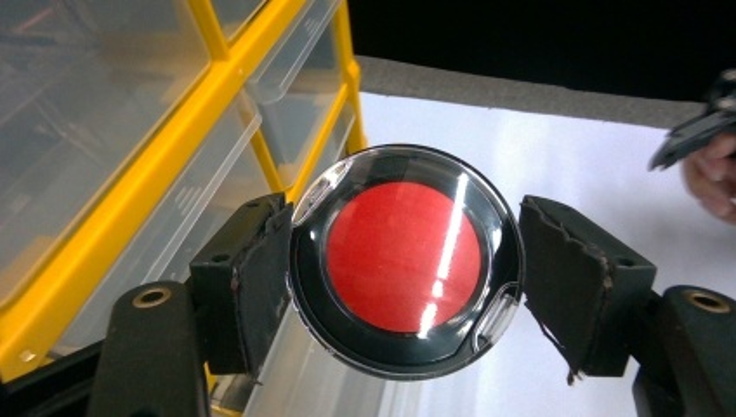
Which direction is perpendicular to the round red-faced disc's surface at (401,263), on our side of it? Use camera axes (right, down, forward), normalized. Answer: (-0.02, -0.36, -0.93)
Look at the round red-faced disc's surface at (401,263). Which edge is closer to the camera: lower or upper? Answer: Lower
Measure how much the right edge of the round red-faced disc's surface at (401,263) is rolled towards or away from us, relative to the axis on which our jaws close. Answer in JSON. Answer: {"direction": "towards", "degrees": 1}
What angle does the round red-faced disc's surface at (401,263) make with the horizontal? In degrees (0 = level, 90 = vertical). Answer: 15°
